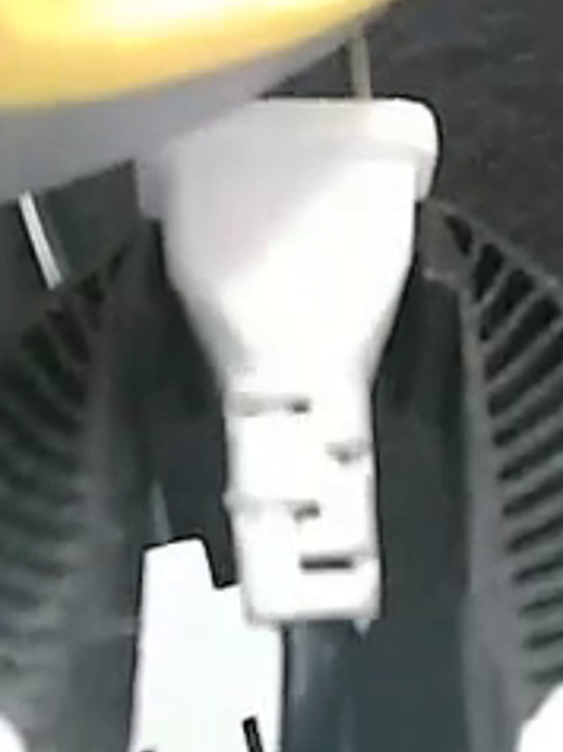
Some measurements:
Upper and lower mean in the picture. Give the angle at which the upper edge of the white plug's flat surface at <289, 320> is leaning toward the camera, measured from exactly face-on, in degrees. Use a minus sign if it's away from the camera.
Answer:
-13
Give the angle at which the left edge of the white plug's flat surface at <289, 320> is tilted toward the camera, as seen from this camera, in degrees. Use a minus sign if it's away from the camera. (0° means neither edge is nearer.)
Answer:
0
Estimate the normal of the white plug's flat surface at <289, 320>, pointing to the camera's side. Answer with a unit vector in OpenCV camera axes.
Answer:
x=0.00, y=-0.20, z=-0.98
